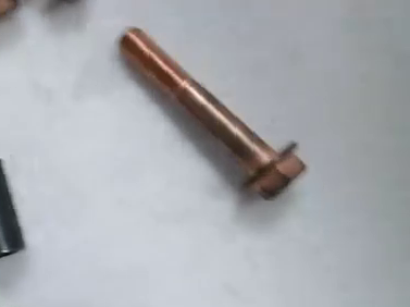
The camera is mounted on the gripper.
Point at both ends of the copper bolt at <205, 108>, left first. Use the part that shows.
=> <124, 32> and <288, 185>
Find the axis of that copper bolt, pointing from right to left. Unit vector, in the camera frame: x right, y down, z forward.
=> [-0.71, -0.70, 0.07]
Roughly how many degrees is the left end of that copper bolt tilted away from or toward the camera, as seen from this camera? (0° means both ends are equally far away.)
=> Away from the camera by 8 deg.
